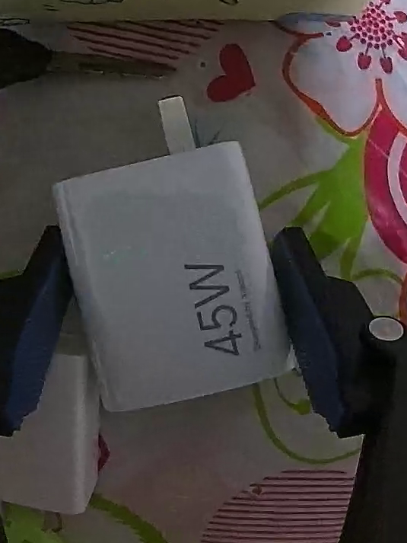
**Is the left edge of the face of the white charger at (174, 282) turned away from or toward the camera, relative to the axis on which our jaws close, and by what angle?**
2° away.

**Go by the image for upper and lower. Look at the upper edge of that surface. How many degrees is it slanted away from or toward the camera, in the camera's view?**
7° toward.

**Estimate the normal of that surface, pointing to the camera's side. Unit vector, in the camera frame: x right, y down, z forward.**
(0.03, 0.09, -1.00)

